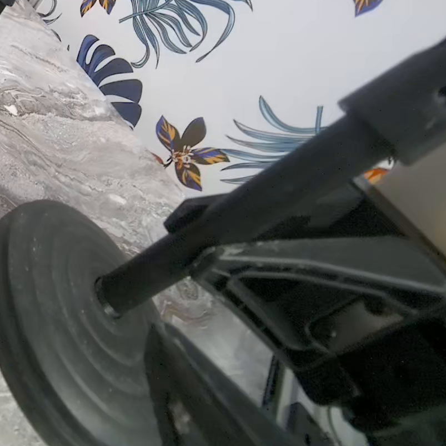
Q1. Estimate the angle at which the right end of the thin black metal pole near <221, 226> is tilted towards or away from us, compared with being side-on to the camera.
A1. towards by 12 degrees

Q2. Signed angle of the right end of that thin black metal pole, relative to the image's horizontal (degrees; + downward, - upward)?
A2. -32

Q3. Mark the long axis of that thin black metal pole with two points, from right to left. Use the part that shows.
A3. <373, 130> and <101, 302>

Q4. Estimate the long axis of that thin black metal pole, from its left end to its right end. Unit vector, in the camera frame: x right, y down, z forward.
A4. [0.80, -0.57, -0.19]

